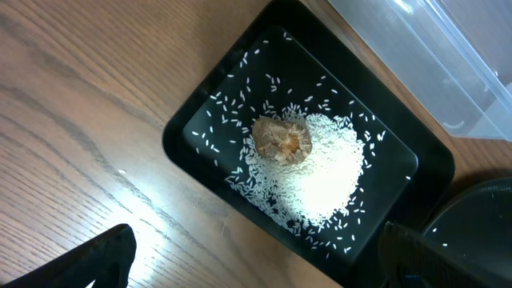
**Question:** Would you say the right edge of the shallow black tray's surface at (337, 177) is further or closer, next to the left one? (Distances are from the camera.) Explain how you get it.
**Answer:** Normal (right, down, forward): [0.22, 0.04, -0.98]
Result: further

